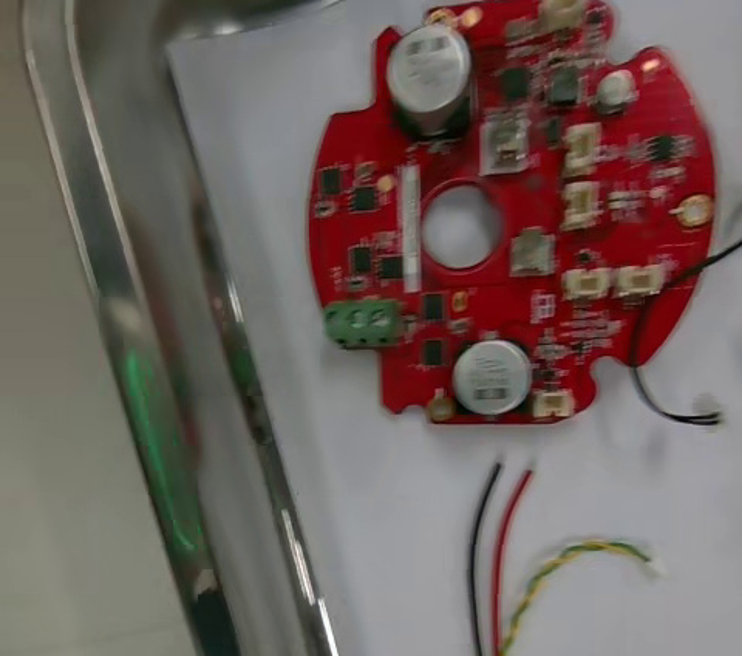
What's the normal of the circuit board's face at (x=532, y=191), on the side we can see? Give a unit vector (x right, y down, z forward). [-0.19, -0.06, -0.98]
